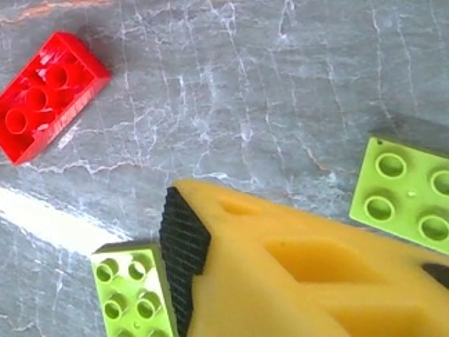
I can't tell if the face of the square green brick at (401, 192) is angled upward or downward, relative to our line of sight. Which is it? Down.
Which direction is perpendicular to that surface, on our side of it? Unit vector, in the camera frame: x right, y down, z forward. x=-0.23, y=0.16, z=-0.96
